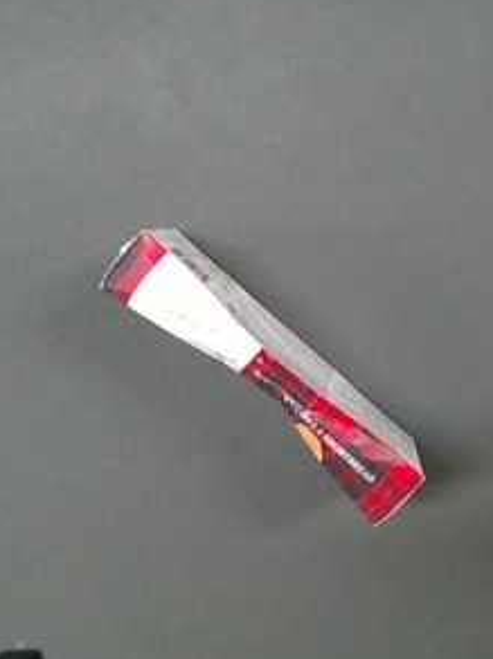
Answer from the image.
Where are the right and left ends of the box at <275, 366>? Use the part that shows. <414, 492> and <131, 236>
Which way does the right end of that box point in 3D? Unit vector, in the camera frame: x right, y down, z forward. [0.74, 0.67, 0.04]
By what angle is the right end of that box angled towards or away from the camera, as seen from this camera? Away by 5 degrees
